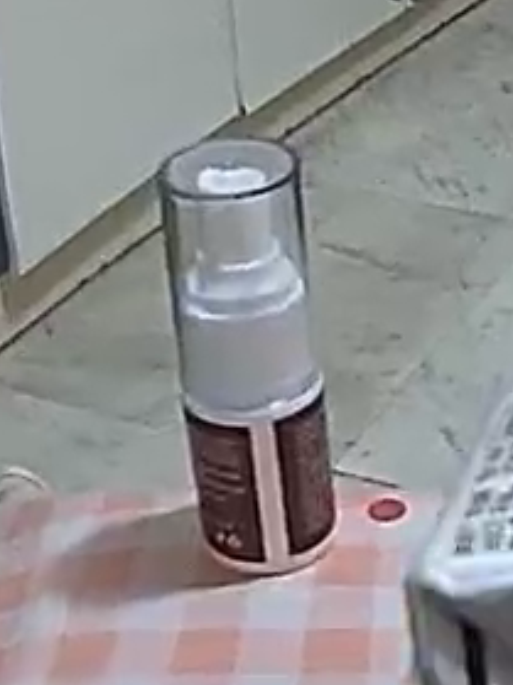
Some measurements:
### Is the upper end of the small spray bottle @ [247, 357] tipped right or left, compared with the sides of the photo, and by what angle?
Left by 5 degrees.

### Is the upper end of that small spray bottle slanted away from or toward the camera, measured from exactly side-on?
Toward.

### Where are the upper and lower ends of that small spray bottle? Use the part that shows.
[230, 137] and [271, 576]

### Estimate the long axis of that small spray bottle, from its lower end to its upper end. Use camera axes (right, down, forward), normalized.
(-0.09, -0.93, -0.36)

